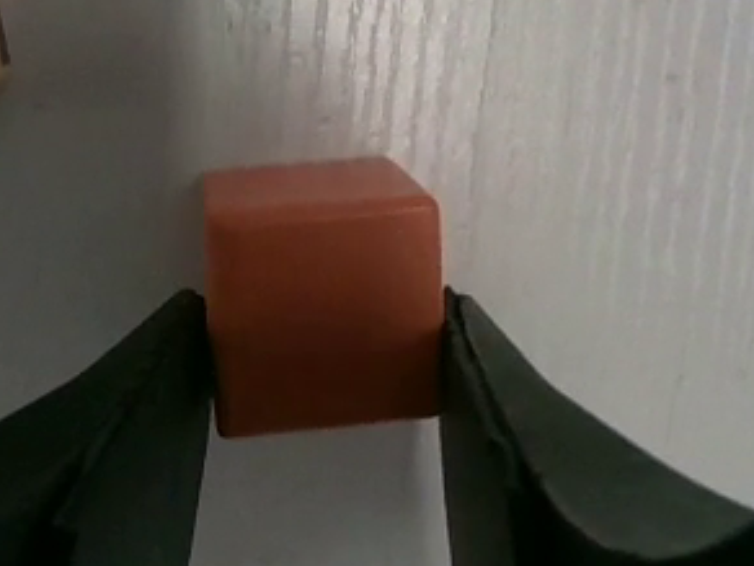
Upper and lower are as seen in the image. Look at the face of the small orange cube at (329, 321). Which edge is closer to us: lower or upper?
Upper.
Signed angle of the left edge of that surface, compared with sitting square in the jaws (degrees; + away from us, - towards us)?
-8
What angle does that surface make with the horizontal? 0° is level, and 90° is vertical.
3°.
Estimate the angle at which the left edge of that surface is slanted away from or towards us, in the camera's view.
6° towards.
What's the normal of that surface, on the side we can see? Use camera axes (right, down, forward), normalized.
x=0.15, y=0.28, z=-0.95
